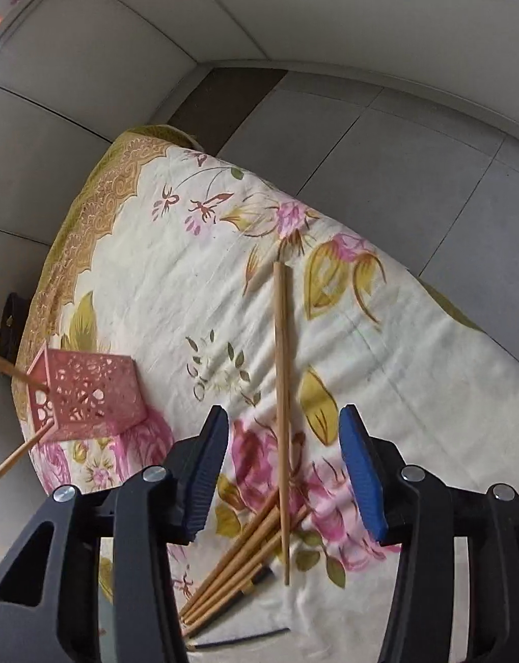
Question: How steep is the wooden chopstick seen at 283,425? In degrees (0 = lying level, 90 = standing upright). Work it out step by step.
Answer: Ends: lower 286,585; upper 280,261
Axis, upper to lower (right, down, forward): [0.01, 0.99, -0.15]
Up: [-0.54, -0.12, -0.83]
Result: 0°

